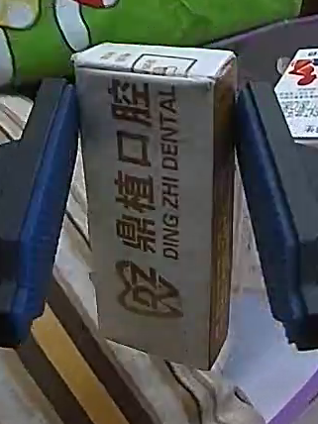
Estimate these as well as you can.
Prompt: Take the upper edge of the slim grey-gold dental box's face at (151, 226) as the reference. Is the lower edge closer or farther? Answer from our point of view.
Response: Farther

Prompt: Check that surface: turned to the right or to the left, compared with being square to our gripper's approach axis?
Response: To the left

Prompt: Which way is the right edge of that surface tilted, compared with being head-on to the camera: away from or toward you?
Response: Toward me

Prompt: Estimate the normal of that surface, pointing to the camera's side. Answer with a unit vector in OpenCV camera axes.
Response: [-0.31, 0.51, -0.81]

